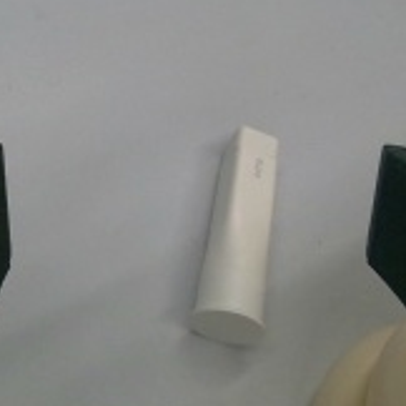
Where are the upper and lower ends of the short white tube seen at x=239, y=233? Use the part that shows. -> x=254, y=129 and x=223, y=341
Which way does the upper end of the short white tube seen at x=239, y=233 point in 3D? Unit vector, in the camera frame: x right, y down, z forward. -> x=0.16, y=-0.79, z=0.60
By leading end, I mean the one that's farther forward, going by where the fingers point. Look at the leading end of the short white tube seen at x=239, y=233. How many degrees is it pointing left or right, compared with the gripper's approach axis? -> Right by 15°.
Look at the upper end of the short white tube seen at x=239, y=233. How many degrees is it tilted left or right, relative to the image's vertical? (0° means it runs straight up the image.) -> Right by 8°.
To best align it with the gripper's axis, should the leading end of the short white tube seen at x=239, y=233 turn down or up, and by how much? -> Turn it down by 33°.
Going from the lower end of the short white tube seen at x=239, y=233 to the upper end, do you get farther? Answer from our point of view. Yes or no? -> Yes.
